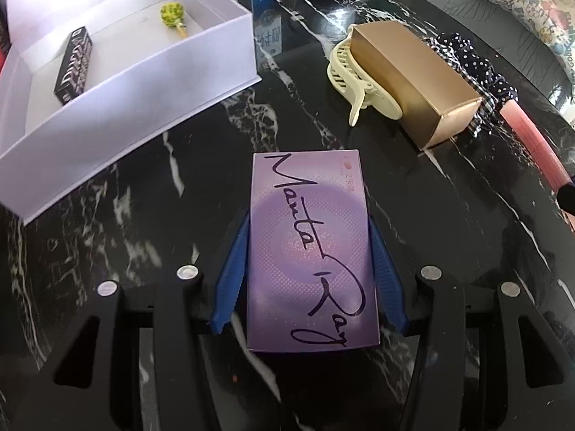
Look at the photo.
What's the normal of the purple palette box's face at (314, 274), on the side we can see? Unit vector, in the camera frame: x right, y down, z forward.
(-0.03, -0.28, -0.96)
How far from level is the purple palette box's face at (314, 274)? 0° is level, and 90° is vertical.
5 deg
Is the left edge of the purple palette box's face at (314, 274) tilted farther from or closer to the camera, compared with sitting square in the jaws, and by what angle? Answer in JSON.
{"direction": "closer", "degrees": 1}
